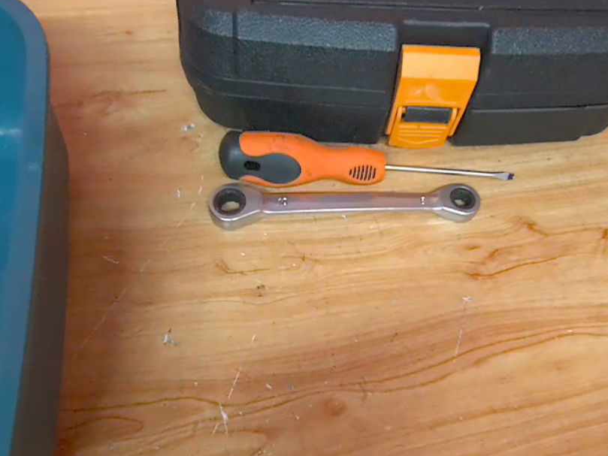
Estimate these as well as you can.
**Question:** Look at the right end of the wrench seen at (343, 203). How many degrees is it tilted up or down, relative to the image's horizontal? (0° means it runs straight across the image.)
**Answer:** Up by 1 degree.

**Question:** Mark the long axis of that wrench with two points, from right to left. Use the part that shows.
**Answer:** (480, 202) and (208, 205)

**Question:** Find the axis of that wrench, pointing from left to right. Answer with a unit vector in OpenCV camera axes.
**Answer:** (1.00, -0.02, 0.06)

